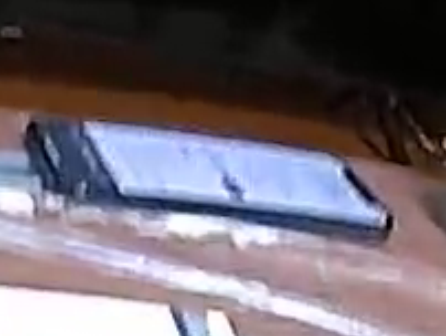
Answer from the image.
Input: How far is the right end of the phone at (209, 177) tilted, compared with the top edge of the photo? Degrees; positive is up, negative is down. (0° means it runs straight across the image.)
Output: -9
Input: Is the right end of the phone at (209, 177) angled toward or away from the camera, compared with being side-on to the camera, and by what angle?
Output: 20° away from the camera
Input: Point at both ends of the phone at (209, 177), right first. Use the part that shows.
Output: (393, 209) and (24, 154)
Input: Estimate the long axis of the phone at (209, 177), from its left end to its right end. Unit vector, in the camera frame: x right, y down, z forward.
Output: [0.93, 0.16, 0.34]
